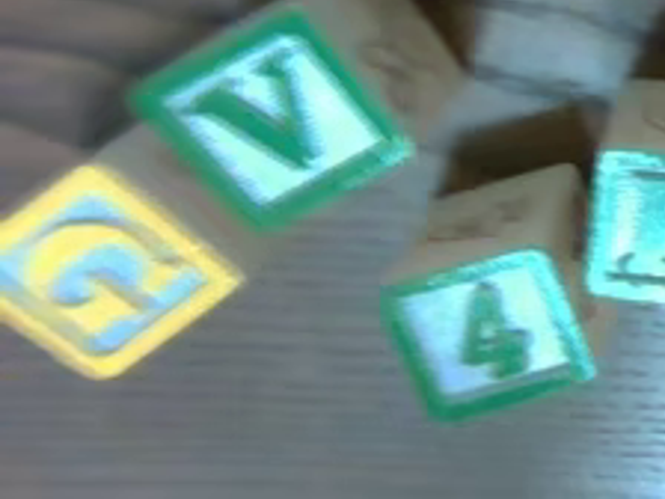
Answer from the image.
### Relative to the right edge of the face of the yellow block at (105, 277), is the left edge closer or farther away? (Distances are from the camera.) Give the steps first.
Normal (right, down, forward): (-0.35, 0.50, -0.79)
Result: farther away

